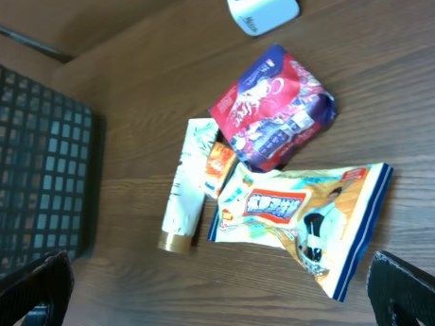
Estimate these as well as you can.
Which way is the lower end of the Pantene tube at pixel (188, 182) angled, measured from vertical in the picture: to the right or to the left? To the left
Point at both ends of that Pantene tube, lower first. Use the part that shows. (174, 251) and (203, 116)
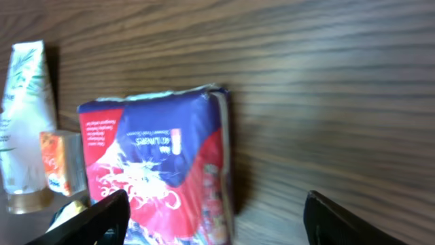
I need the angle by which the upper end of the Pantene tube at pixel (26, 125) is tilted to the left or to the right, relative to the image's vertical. To the right by 3°
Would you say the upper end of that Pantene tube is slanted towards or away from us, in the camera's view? Towards us
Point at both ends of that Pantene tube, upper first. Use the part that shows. (30, 38) and (22, 213)
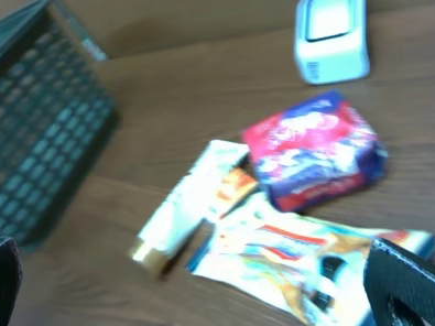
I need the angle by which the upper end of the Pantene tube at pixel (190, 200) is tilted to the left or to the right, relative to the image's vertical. To the right by 36°
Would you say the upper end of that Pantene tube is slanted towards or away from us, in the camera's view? Away from us
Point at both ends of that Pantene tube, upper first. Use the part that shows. (235, 138) and (142, 267)
